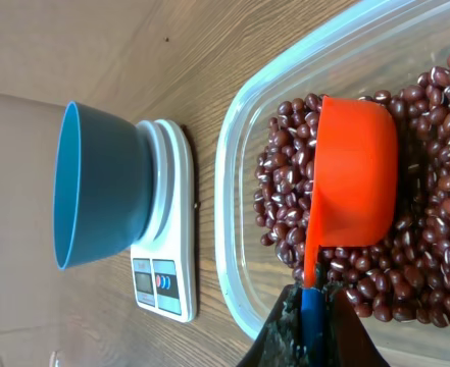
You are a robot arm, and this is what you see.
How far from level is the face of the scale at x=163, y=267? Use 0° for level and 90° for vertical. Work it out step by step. Normal (right, down, forward): [-0.86, 0.02, -0.50]
Up: [-0.88, -0.07, -0.47]
Result: 5°
